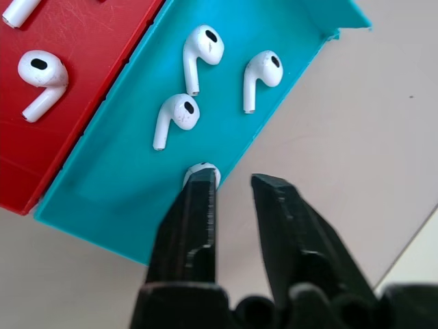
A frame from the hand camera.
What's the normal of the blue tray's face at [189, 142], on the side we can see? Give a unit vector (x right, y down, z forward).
x=0.25, y=0.33, z=-0.91
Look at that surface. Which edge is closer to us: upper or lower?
upper
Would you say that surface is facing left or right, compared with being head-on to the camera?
right
